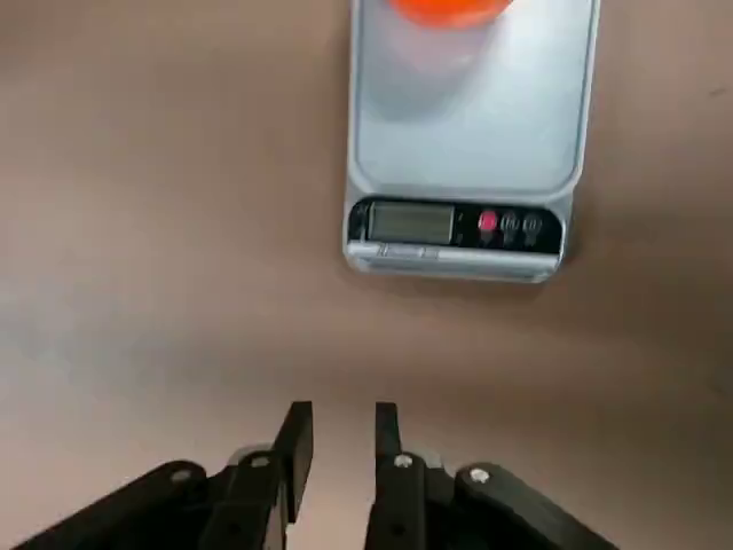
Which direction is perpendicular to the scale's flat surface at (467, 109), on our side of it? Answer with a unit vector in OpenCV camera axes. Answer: [-0.07, 0.15, -0.99]
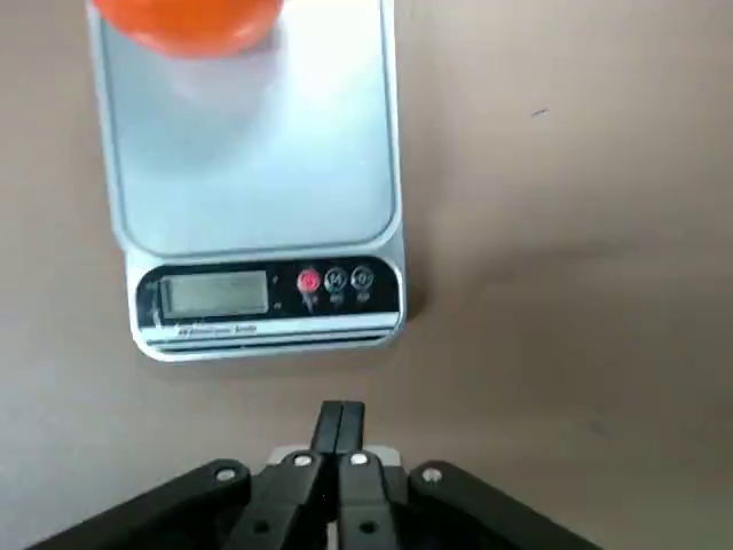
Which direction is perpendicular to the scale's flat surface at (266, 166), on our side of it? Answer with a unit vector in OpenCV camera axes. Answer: [0.09, 0.06, -0.99]
